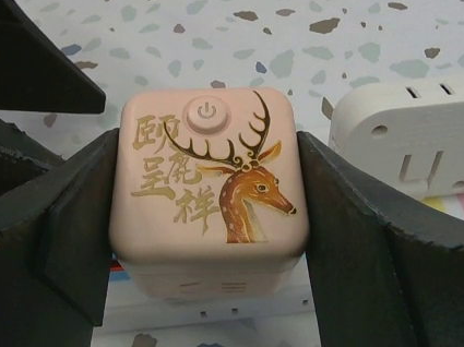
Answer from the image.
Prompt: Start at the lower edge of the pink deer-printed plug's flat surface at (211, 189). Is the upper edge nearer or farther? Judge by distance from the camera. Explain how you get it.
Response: Normal (right, down, forward): x=0.04, y=-0.33, z=-0.94
Result: Farther

